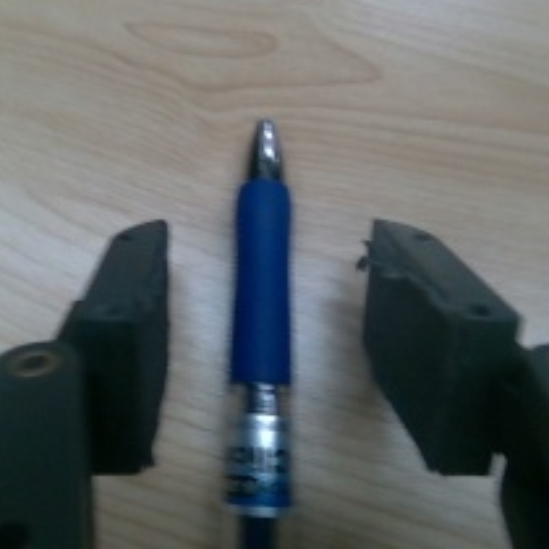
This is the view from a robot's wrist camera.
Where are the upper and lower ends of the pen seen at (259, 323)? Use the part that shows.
(262, 121) and (257, 548)
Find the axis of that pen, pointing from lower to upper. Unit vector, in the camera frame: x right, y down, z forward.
[0.00, -0.95, 0.30]
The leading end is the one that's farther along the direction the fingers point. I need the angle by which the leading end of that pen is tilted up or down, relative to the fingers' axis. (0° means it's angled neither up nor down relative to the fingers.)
Up by 51 degrees
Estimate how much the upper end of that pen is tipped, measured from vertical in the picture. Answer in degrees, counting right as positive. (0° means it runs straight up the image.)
1
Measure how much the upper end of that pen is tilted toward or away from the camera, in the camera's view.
Away by 14 degrees
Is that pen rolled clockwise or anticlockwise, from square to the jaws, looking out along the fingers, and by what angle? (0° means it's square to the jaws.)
Clockwise by 2 degrees
